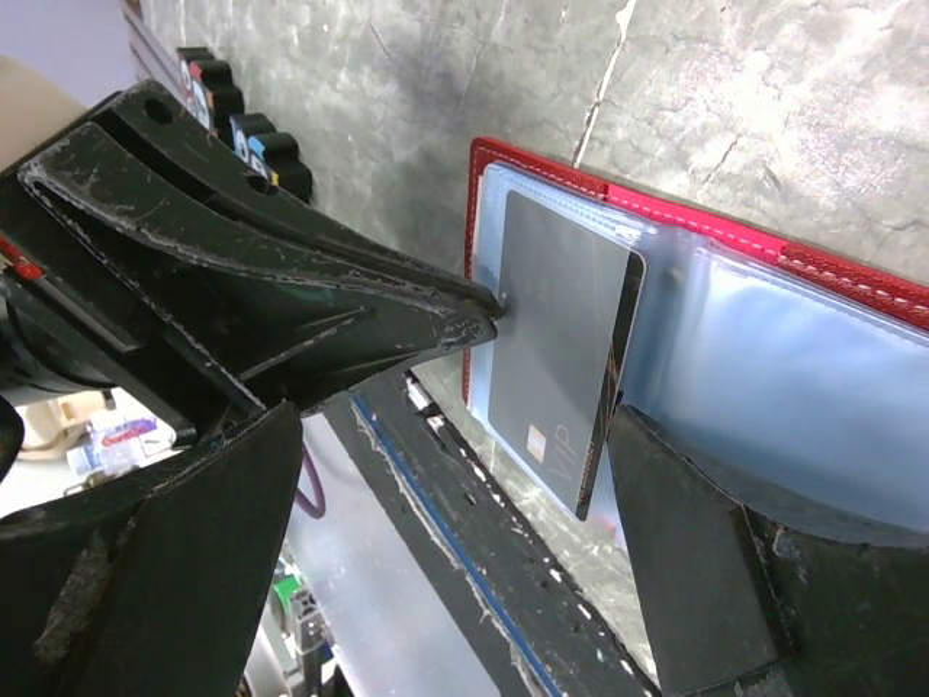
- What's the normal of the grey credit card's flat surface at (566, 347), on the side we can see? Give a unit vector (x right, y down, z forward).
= [-0.81, 0.25, -0.52]
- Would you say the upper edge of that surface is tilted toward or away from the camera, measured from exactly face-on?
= toward the camera
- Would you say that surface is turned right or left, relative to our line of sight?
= left
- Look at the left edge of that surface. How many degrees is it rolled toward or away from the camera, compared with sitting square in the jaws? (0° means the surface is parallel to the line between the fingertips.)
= 53 degrees away from the camera
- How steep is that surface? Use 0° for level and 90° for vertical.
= 2 degrees
